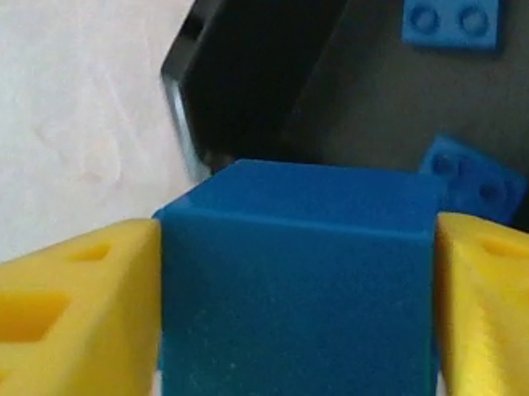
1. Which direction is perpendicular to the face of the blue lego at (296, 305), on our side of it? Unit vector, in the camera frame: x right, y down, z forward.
(-0.22, 0.29, -0.93)
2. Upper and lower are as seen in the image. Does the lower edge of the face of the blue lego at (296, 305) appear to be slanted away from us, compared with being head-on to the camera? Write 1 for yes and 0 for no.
1
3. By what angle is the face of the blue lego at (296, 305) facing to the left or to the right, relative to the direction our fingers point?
left by 11°
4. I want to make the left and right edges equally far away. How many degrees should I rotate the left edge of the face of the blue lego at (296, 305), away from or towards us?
turn it towards us by 11°
